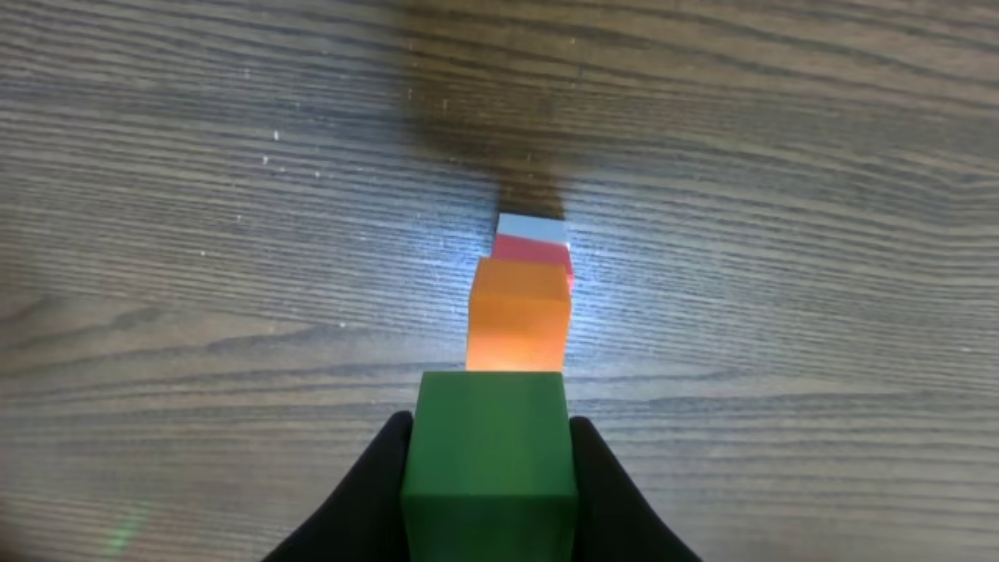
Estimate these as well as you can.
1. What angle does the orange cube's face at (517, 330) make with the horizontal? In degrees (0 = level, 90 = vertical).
10 degrees
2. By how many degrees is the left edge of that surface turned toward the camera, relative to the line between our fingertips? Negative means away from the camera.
1
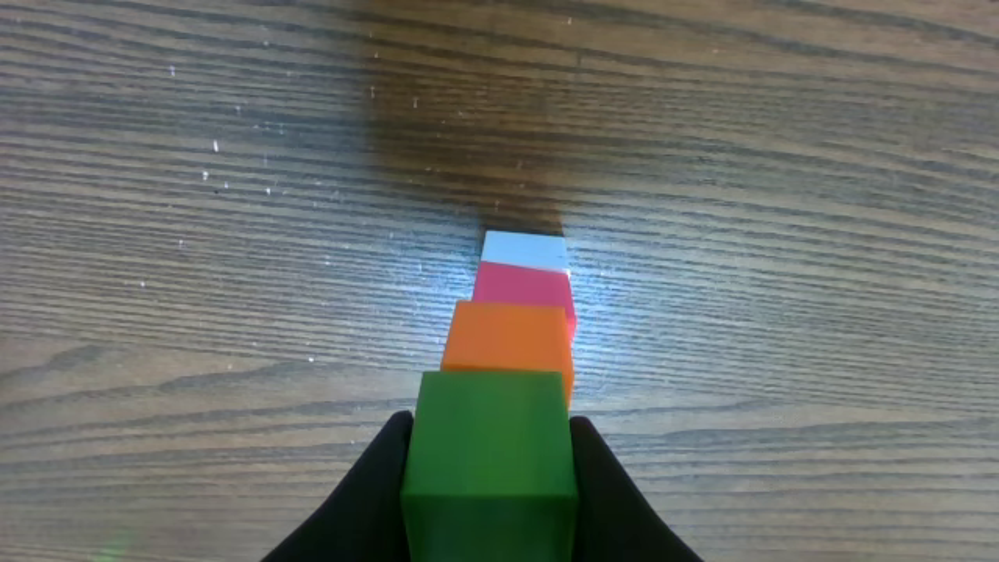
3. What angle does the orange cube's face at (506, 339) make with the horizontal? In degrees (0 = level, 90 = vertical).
84 degrees
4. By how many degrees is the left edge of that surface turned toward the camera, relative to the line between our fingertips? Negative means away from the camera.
1
